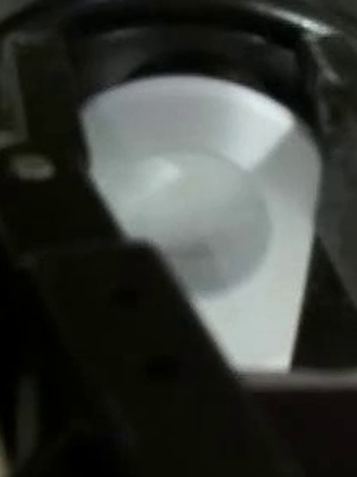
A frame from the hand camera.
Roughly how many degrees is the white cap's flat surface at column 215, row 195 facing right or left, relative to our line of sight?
6 degrees right
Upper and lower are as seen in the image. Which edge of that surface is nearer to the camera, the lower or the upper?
upper
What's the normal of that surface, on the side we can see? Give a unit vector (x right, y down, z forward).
(0.07, 0.37, -0.93)
